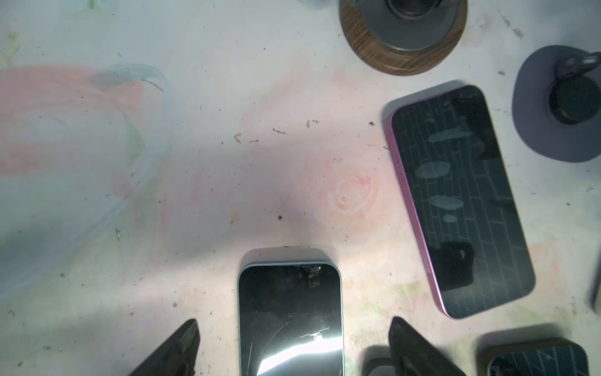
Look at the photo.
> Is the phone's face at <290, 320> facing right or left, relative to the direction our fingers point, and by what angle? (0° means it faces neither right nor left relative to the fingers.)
Left by 1°
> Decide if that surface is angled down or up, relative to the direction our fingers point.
Up
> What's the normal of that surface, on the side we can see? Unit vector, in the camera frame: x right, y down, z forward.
[0.04, -0.04, -1.00]
